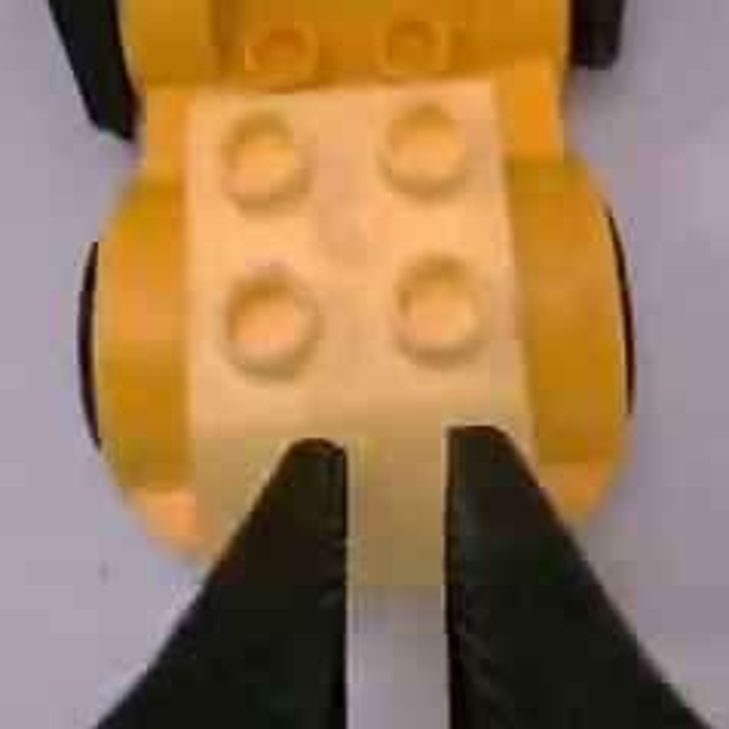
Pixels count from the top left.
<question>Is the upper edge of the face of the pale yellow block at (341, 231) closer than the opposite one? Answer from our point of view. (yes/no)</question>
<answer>no</answer>
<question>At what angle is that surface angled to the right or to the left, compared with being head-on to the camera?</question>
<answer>left by 4 degrees</answer>
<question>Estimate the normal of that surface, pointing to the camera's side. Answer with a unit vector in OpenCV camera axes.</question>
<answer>(-0.05, -0.19, -0.98)</answer>
